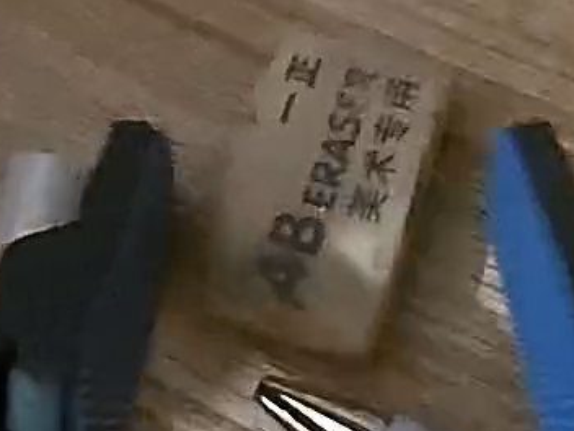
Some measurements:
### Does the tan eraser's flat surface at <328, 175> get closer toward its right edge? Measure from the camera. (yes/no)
Yes.

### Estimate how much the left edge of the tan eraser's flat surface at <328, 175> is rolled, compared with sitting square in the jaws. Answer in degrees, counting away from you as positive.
10

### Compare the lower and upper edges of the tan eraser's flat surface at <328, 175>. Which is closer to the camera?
Lower.

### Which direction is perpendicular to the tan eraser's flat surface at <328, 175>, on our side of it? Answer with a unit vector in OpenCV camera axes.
[-0.19, -0.39, -0.90]

